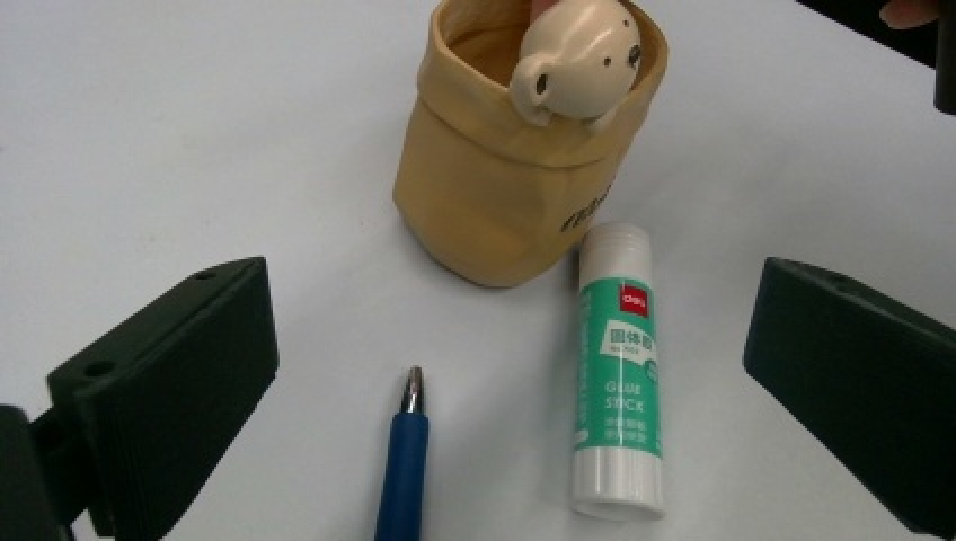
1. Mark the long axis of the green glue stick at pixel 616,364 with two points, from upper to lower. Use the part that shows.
612,223 and 620,520
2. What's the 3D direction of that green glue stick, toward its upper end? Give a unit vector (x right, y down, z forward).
x=0.14, y=-0.81, z=0.57
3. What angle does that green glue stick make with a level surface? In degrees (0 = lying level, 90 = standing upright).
0°
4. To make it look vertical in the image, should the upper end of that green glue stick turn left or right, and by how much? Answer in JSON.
{"turn": "right", "degrees": 2}
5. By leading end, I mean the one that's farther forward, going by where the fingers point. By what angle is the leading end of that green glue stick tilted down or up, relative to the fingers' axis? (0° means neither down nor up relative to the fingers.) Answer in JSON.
{"direction": "up", "degrees": 37}
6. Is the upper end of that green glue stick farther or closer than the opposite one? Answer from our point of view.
farther
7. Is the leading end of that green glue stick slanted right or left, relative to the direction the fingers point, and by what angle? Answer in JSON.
{"direction": "right", "degrees": 10}
